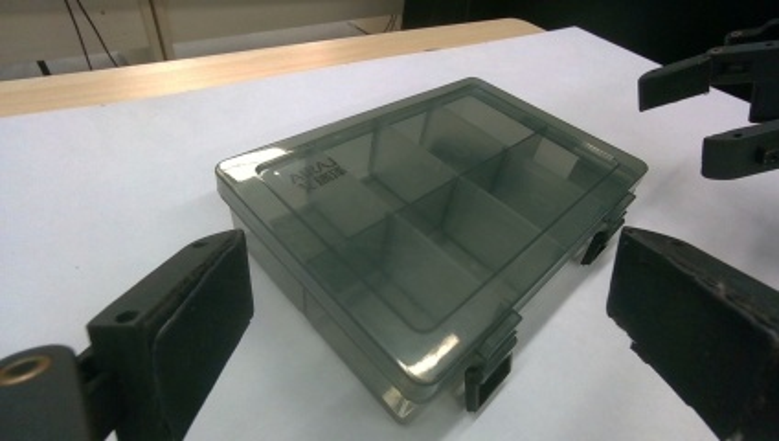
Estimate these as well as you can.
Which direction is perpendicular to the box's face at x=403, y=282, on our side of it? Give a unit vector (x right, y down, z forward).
x=0.15, y=-0.73, z=-0.67
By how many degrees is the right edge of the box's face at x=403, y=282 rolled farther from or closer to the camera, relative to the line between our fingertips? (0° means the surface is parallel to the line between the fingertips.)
farther from the camera by 9 degrees
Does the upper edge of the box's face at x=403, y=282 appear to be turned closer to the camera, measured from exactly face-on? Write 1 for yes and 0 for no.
0
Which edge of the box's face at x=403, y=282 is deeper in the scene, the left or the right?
the right edge
